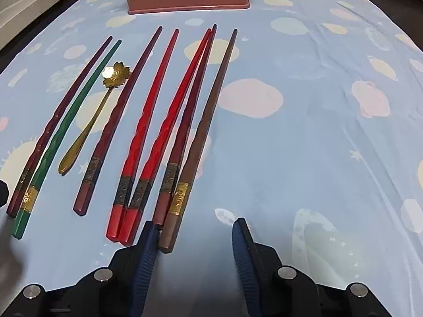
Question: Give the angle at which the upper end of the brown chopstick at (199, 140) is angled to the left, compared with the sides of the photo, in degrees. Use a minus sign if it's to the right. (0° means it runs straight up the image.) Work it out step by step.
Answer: Ends: upper (236, 29); lower (163, 252)
Result: -18

